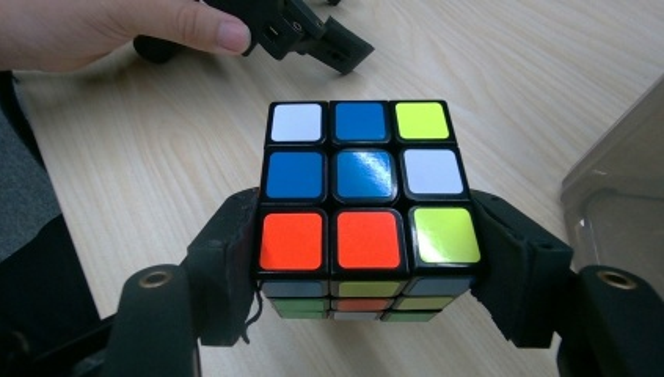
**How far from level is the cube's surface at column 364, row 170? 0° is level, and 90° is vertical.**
4 degrees.

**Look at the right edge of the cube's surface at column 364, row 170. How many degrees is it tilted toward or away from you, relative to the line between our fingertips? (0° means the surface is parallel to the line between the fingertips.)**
Toward by 1 degree.

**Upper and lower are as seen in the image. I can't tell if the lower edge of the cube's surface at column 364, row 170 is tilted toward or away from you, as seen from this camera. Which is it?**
Toward.

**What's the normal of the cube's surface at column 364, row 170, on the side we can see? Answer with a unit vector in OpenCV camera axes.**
[-0.01, -0.50, -0.86]

